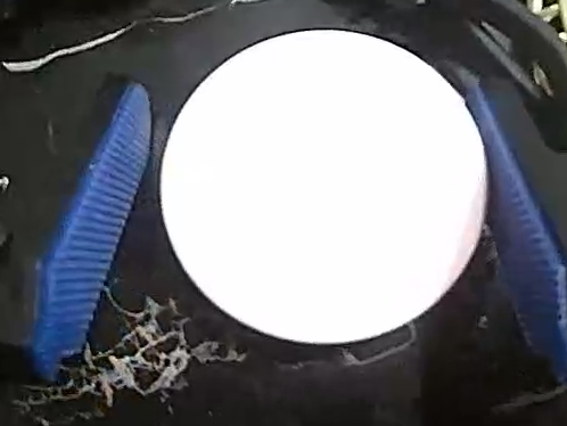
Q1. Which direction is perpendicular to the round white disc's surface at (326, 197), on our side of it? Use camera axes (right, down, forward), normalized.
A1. x=-0.09, y=-0.14, z=-0.99

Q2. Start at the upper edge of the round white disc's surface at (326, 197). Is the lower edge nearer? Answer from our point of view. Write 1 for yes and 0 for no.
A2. 1

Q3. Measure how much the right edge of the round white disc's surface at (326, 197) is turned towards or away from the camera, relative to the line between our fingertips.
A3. 3 degrees towards

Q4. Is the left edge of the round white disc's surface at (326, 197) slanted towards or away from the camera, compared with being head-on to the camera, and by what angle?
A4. 2 degrees away

